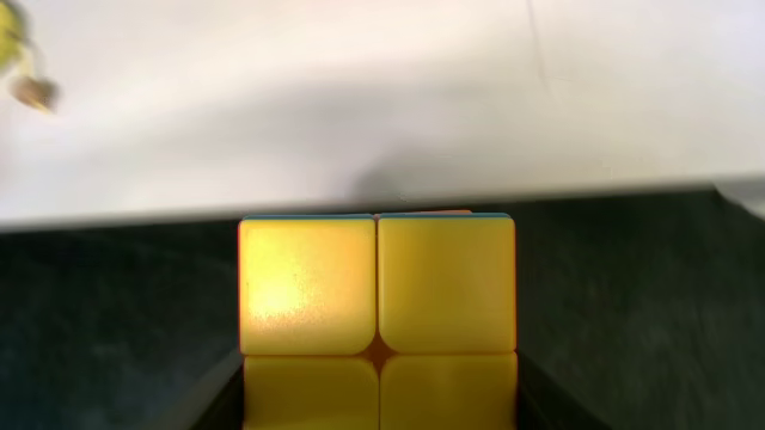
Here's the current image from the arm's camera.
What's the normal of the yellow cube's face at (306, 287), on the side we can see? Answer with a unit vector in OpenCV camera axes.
x=-0.03, y=-0.05, z=-1.00

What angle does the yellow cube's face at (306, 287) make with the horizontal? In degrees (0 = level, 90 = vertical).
12 degrees

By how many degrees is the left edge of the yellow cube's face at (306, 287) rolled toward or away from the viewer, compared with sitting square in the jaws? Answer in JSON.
{"direction": "away", "degrees": 2}

